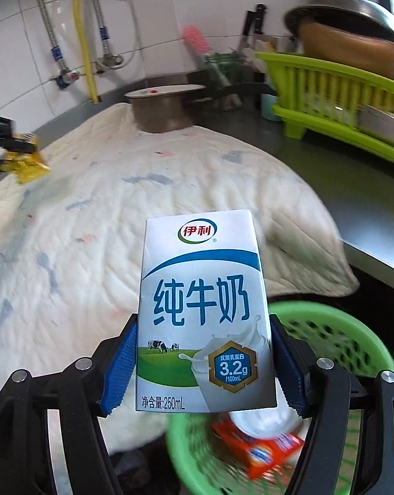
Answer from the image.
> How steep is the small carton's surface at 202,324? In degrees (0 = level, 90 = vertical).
6°
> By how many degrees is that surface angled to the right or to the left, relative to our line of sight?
7° left
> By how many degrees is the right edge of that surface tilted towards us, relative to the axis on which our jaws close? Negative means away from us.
7
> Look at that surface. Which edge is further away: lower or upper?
upper
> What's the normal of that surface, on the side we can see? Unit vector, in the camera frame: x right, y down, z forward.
x=-0.14, y=-0.56, z=-0.82
